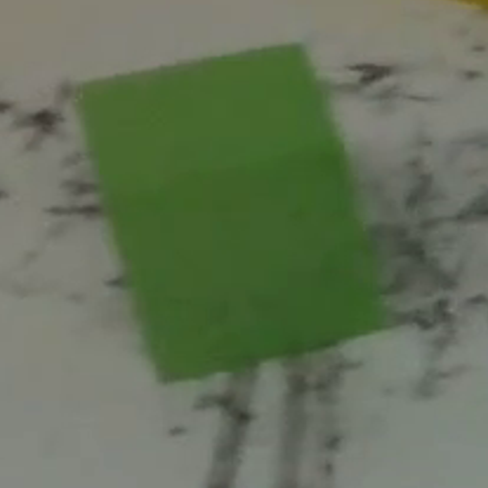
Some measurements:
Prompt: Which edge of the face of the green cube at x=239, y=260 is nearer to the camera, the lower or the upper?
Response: upper

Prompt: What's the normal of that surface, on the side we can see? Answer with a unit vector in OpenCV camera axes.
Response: (0.10, 0.46, -0.88)

